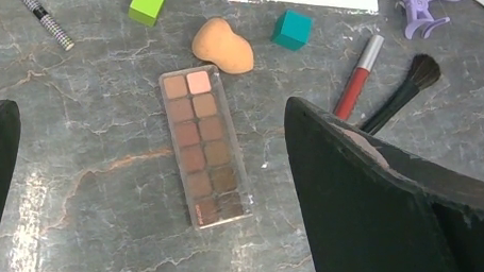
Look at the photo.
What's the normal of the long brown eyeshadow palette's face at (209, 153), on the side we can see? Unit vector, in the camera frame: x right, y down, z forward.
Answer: x=0.23, y=-0.18, z=-0.96
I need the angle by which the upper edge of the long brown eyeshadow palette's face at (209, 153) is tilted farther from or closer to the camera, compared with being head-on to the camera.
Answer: 9° farther
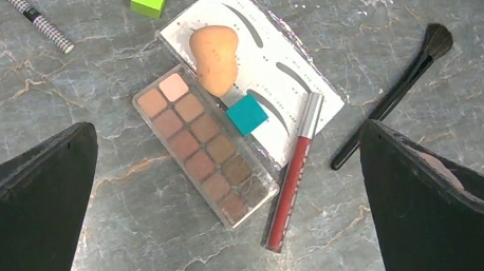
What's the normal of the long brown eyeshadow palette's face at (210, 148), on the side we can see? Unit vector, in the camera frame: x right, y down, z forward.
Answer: x=0.21, y=-0.08, z=-0.98
